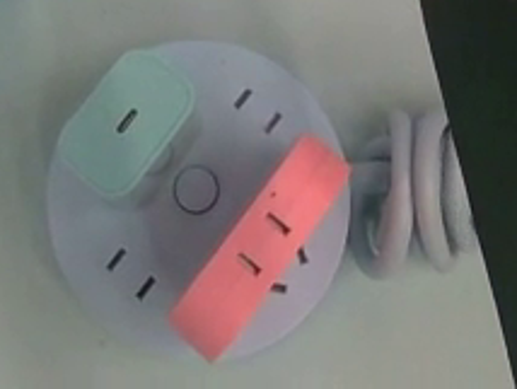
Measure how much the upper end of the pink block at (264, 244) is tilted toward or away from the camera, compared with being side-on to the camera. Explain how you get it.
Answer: Ends: upper (331, 147); lower (193, 347)
Axis, lower to upper (right, down, forward): x=0.60, y=-0.79, z=0.08
Result: 3° away
